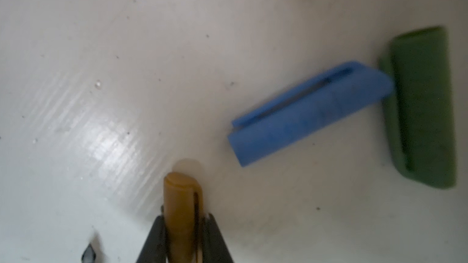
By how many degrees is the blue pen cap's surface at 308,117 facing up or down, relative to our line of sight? 14° down
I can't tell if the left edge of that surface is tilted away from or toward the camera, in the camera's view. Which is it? toward the camera
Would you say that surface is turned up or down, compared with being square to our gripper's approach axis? up
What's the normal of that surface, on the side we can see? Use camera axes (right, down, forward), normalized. (0.17, 0.28, -0.94)
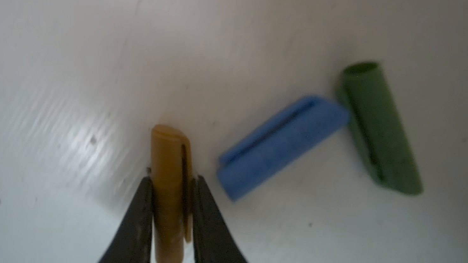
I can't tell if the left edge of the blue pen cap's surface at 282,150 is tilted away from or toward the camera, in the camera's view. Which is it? toward the camera
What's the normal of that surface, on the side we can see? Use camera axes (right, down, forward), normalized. (0.20, 0.27, -0.94)
